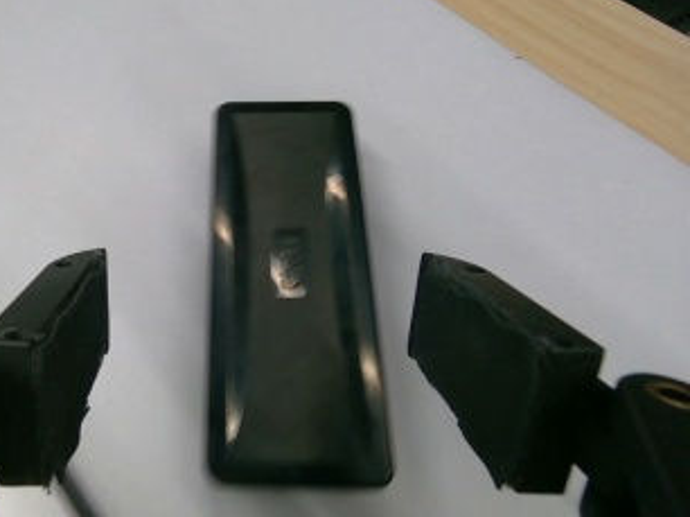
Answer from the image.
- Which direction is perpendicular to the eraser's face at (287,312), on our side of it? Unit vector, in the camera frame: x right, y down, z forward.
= [0.19, -0.37, -0.91]
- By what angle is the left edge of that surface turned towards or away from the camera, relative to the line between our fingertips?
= 3° away from the camera
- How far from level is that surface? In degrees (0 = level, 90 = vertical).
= 2°
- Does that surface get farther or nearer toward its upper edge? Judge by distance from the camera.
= farther
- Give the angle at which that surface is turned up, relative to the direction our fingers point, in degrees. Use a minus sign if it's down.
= 41
